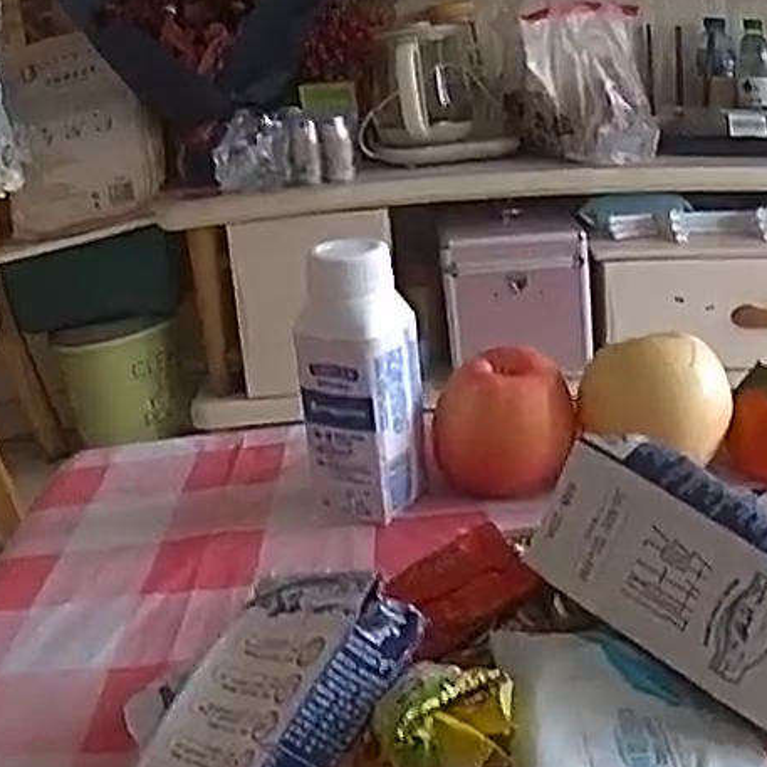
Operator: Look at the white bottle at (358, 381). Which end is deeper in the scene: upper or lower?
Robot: The lower end
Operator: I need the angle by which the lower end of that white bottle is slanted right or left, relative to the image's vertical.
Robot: Right by 3°
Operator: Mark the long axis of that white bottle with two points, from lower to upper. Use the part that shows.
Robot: (366, 523) and (349, 239)
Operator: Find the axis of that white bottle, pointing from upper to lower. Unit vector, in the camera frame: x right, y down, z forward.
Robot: x=0.05, y=0.96, z=0.28
